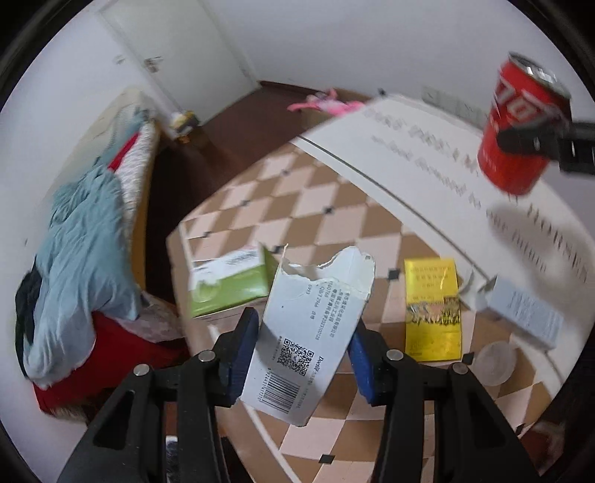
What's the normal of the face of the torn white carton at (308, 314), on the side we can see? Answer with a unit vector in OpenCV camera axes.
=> x=-0.32, y=-0.03, z=-0.95
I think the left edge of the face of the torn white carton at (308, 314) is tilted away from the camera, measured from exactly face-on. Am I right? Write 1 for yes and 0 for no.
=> 1
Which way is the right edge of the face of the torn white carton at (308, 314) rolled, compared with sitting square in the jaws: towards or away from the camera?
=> towards
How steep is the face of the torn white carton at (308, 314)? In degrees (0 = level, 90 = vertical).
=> 28 deg
